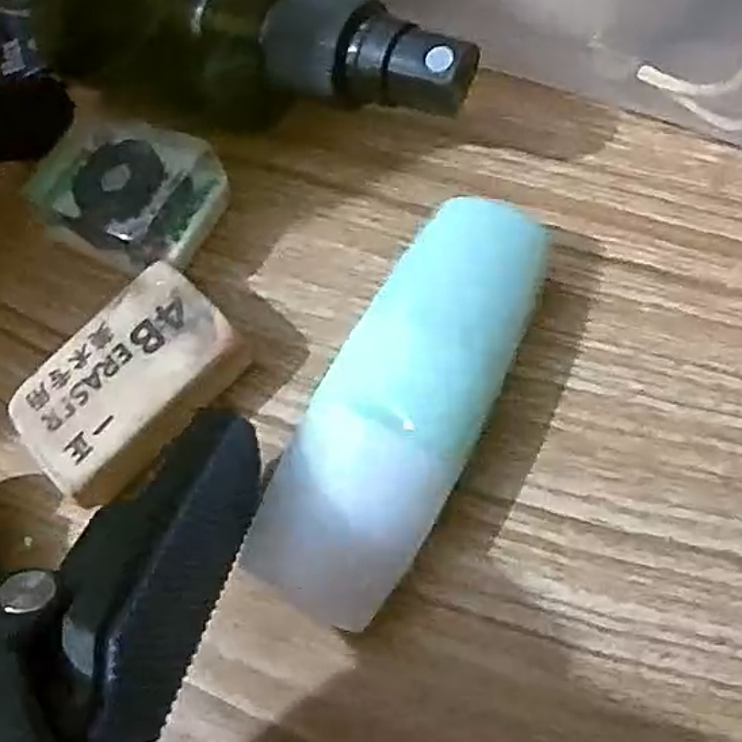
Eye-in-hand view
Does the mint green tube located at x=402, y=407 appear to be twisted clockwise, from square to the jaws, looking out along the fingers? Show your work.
Ends: upper x=508, y=205; lower x=296, y=607
Axis, lower to upper (right, down, forward): [0.46, -0.83, 0.30]
Fingers: [0.15, -0.43, 0.89]
Result: Yes.
